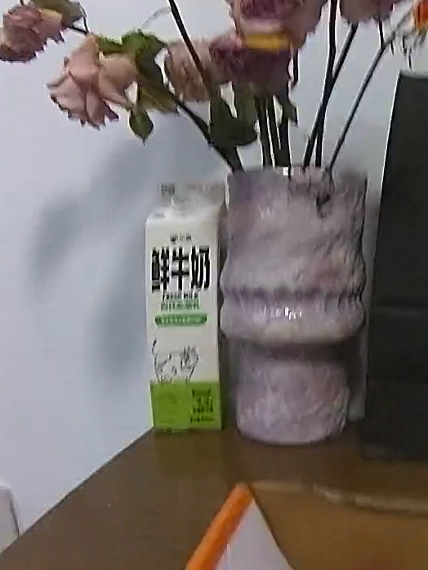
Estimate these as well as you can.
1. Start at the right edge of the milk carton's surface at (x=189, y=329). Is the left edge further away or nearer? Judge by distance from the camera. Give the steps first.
Normal (right, down, forward): [-0.20, 0.09, -0.98]
Result: Further away.
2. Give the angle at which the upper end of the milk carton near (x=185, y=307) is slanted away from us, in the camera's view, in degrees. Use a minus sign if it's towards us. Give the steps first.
Ends: upper (x=187, y=184); lower (x=192, y=430)
Axis, lower to upper (right, down, forward): [-0.03, -1.00, -0.08]
Result: -7
